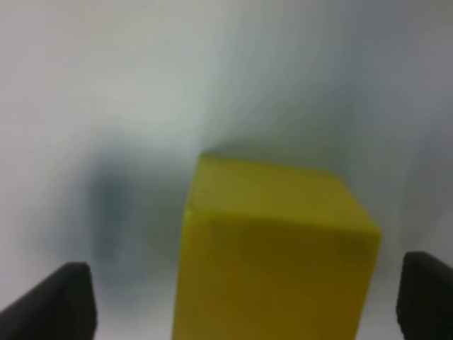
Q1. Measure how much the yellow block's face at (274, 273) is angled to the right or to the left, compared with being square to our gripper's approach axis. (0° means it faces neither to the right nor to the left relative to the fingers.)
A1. 1 deg to the right

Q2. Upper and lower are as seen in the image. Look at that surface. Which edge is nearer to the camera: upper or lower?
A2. The upper edge

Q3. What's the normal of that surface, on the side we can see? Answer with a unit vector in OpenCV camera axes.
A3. [0.05, 0.28, -0.96]

